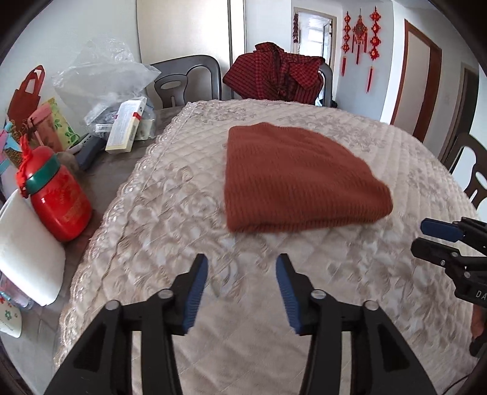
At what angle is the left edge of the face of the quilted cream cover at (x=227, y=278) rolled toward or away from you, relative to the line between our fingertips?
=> Away by 2 degrees.
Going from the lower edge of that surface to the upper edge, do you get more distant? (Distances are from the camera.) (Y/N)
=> Y
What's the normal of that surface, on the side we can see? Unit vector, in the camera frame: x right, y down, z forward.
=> x=0.00, y=-0.73, z=-0.69
